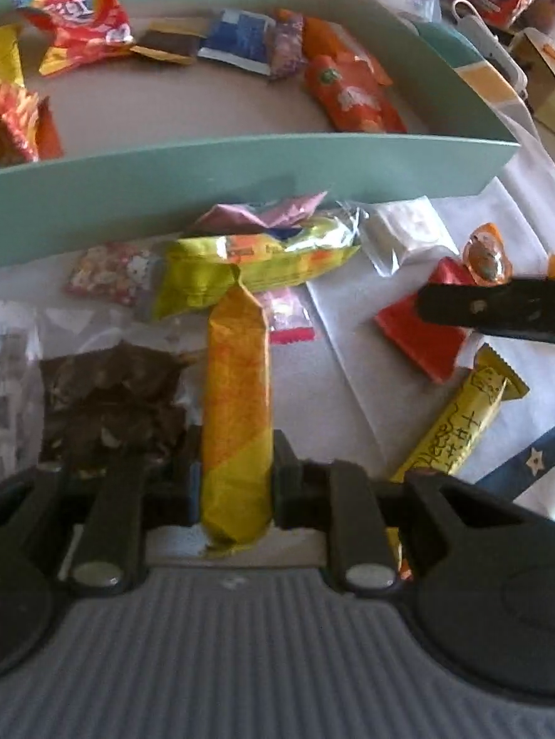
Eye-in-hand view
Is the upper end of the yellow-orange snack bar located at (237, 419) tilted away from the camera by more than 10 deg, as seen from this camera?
yes
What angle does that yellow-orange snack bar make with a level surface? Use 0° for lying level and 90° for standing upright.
8 deg
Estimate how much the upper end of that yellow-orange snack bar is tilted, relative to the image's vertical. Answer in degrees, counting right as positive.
1
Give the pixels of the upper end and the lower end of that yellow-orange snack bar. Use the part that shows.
(239, 284) and (234, 554)
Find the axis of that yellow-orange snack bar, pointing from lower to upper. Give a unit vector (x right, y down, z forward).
(-0.03, -0.86, 0.51)
